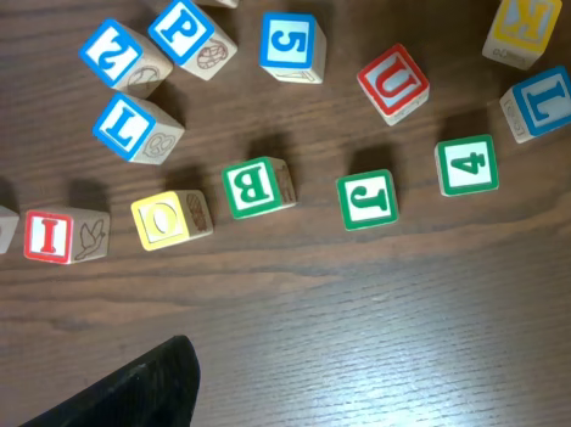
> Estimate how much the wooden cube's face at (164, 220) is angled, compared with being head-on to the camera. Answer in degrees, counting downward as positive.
6
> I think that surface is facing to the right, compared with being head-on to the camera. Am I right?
no
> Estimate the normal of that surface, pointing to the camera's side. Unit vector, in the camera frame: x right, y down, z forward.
(-0.31, 0.07, -0.95)
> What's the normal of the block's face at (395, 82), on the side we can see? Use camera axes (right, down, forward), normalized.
(-0.32, 0.06, -0.95)
